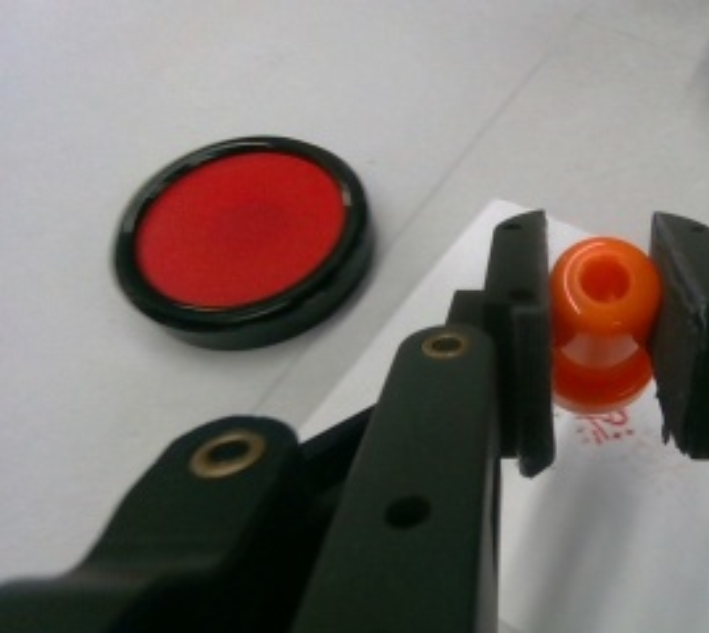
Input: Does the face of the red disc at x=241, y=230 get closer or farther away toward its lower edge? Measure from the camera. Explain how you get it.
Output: Normal (right, down, forward): [-0.24, -0.49, -0.84]
Result: closer
